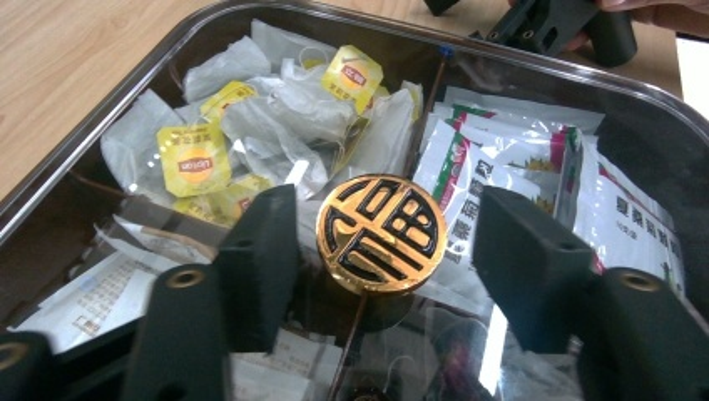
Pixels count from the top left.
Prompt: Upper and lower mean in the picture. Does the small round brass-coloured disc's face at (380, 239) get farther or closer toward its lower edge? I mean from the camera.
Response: Closer

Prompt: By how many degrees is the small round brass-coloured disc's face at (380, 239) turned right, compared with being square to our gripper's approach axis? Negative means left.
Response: 2

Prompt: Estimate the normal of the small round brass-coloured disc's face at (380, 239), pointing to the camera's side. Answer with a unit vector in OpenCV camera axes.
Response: x=0.03, y=-0.47, z=-0.88

